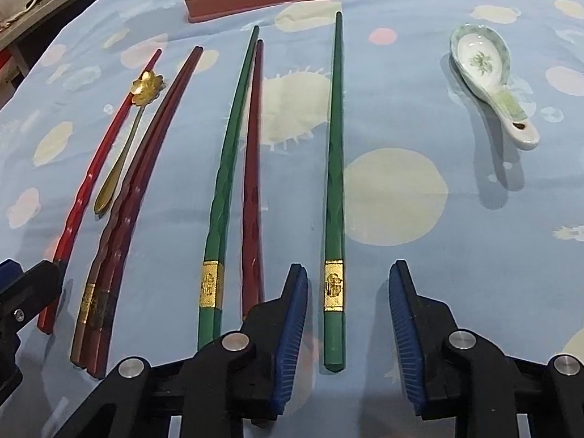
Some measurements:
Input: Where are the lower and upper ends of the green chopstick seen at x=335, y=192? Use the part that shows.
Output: x=334, y=373 and x=338, y=12
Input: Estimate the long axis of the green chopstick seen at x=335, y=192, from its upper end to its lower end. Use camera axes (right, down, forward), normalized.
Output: x=-0.08, y=0.84, z=-0.53
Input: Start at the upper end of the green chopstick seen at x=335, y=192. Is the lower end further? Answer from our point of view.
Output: no
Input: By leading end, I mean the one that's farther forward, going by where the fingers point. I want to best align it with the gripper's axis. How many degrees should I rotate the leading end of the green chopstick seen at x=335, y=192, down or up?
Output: turn it 38° down
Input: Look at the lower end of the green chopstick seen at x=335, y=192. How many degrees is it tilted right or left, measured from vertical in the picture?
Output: 1° left
